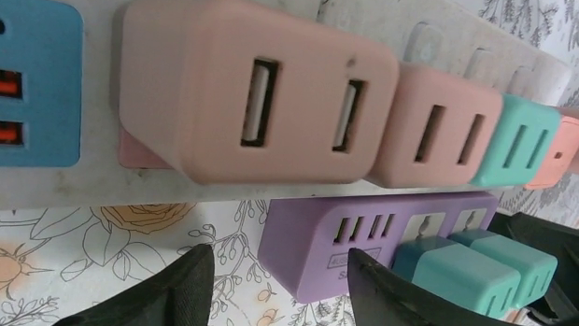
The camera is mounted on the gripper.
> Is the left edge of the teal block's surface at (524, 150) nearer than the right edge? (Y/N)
Y
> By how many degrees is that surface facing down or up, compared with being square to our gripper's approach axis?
20 deg up.
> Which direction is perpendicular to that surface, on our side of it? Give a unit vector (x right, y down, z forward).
[0.59, 0.32, -0.74]
